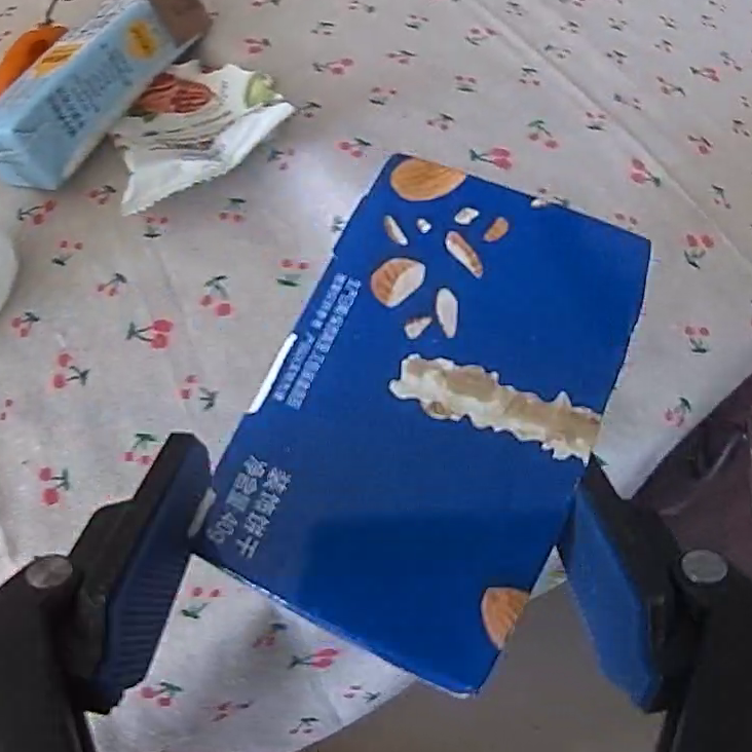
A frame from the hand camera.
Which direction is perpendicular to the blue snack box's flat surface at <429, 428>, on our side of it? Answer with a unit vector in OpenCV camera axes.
x=-0.06, y=-0.27, z=-0.96
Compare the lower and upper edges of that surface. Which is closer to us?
The lower edge.
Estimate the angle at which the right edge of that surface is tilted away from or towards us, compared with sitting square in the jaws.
Towards us by 4 degrees.
